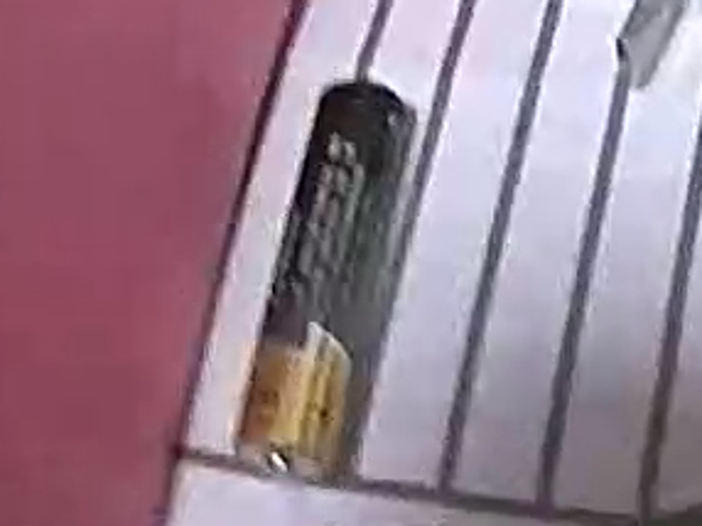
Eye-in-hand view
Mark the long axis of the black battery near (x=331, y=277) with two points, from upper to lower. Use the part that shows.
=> (x=379, y=84) and (x=288, y=471)
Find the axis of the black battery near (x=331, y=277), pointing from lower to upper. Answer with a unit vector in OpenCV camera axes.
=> (0.22, -0.88, 0.42)
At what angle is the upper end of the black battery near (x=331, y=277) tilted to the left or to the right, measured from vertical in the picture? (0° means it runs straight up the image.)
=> right by 13 degrees
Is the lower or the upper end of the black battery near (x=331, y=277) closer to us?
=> lower
